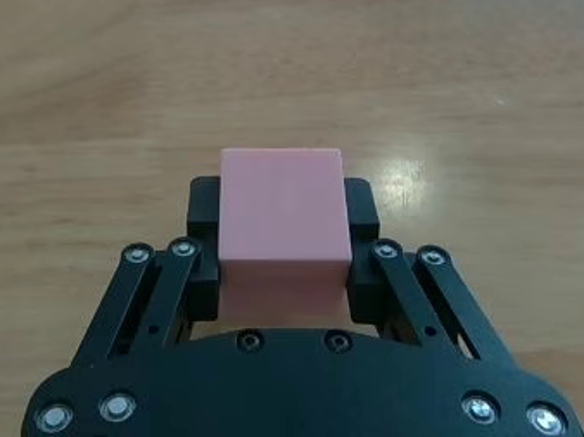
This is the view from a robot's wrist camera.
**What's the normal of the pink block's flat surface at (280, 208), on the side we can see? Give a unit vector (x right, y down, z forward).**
x=0.04, y=-0.57, z=-0.82

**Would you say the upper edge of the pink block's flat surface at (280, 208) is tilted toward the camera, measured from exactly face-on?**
No

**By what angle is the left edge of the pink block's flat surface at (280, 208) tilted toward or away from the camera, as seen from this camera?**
2° toward the camera

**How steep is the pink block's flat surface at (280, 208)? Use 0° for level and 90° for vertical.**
7°

